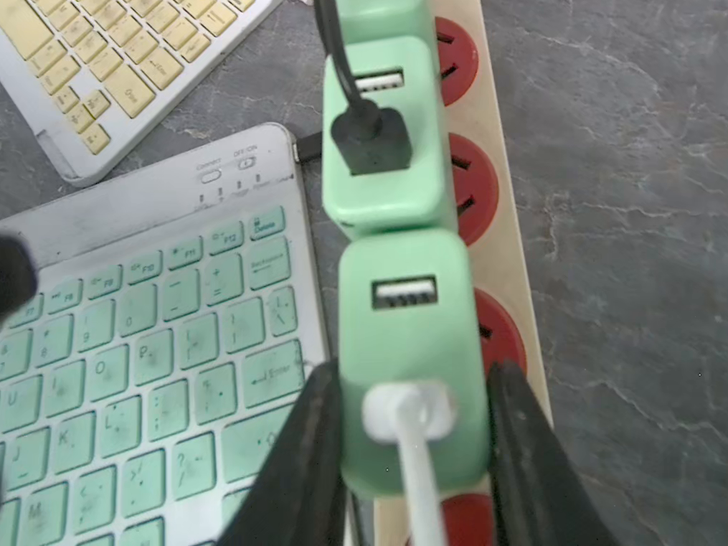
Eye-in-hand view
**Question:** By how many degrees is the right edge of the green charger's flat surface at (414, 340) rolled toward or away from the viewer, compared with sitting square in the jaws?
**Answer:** toward by 5°

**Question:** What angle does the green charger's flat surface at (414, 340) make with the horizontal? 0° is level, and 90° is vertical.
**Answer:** 5°

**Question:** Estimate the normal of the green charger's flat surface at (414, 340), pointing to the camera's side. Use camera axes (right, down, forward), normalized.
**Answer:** [-0.18, -0.21, -0.96]

